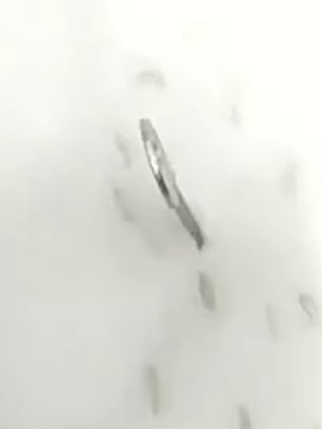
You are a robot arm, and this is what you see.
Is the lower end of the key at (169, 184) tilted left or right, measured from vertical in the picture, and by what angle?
25° right
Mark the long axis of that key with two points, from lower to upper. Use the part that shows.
(201, 251) and (138, 120)
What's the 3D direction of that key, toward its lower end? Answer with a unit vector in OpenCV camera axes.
[0.42, 0.91, 0.02]
